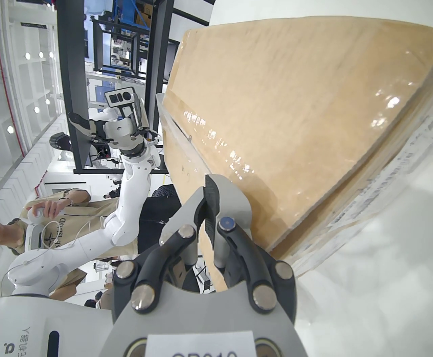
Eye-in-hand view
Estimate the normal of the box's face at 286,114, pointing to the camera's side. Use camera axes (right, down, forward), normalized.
x=-0.81, y=-0.07, z=-0.58
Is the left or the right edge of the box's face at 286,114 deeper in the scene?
The left edge.
